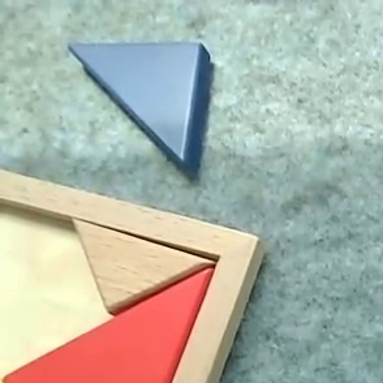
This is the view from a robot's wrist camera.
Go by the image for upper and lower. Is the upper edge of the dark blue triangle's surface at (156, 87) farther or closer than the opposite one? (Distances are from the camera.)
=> farther
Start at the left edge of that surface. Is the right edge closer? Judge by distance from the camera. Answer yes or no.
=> yes
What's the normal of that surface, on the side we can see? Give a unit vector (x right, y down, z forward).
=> [-0.37, -0.43, -0.82]
